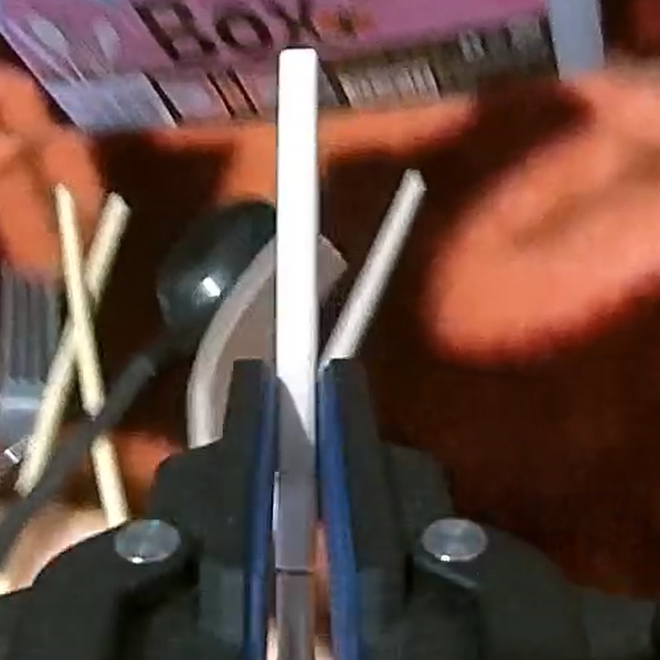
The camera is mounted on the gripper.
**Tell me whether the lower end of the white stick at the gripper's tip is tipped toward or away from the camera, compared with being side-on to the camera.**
Toward.

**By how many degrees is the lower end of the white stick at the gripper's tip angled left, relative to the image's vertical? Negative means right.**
0

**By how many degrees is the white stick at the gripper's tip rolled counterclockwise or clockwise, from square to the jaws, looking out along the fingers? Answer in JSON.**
{"direction": "none", "degrees": 0}

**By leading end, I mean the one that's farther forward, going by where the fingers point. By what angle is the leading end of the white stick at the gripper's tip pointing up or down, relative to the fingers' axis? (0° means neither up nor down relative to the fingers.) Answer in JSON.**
{"direction": "up", "degrees": 47}

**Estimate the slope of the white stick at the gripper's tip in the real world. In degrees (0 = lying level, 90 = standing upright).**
10 degrees.

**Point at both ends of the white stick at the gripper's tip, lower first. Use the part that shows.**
[298, 574] and [295, 49]

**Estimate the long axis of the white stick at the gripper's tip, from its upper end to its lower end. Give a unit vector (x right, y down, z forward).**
[0.02, 0.95, -0.30]

